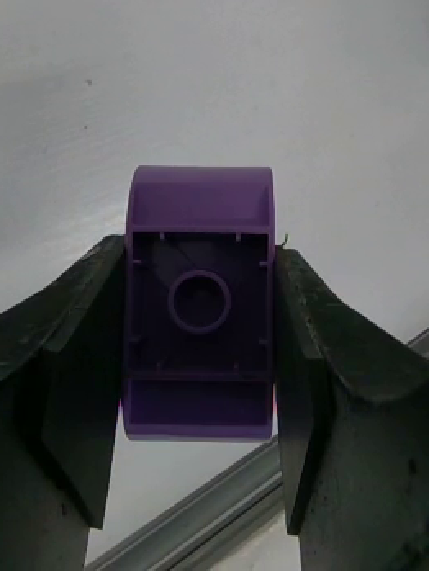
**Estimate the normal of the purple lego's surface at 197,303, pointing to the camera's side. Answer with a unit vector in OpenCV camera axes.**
(-0.04, -0.03, -1.00)

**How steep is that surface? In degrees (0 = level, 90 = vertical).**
44°

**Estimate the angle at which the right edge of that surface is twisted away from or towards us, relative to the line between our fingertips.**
towards us by 1°

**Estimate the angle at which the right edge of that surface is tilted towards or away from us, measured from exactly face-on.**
towards us by 4°

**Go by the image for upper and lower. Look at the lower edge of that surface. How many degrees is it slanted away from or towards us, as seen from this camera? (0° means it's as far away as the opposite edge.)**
0°

